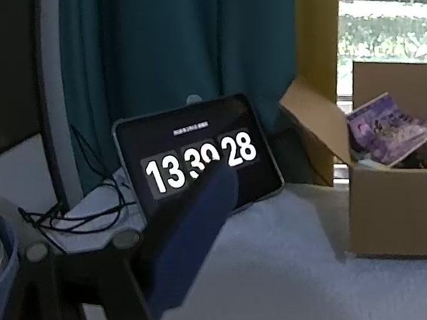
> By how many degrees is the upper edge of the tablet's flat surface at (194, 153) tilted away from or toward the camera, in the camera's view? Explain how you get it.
Normal (right, down, forward): x=0.38, y=-0.18, z=-0.91
Result: away by 12 deg
